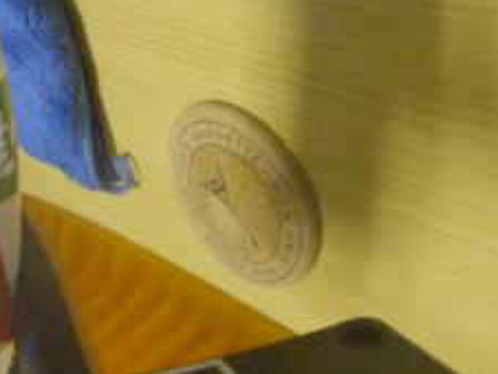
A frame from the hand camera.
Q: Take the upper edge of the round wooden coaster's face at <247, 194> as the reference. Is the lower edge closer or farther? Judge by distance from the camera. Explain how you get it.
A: Normal (right, down, forward): (-0.72, 0.46, -0.51)
Result: Farther.
